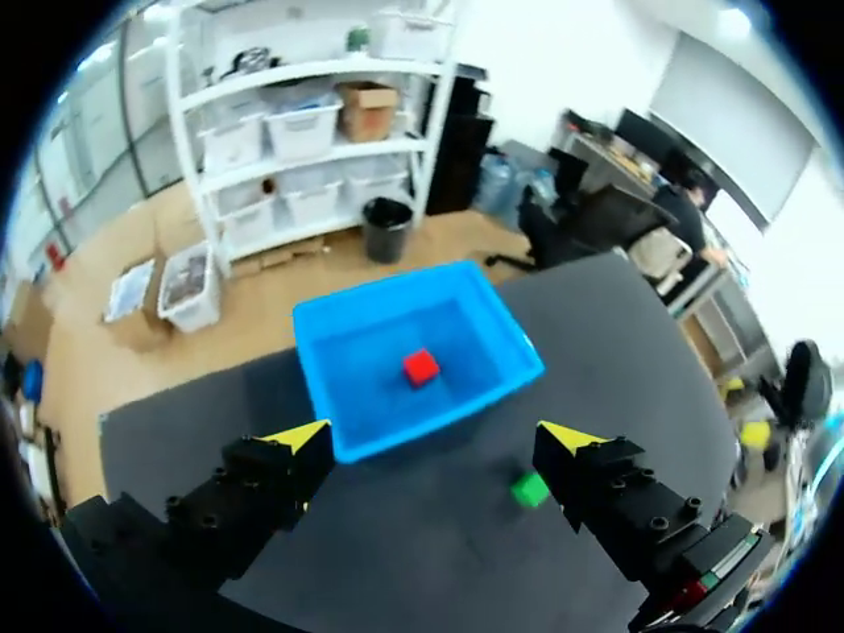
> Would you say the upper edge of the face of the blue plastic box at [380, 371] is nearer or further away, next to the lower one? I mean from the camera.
further away
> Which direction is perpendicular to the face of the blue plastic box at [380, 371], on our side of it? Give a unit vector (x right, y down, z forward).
x=0.16, y=-0.54, z=-0.83
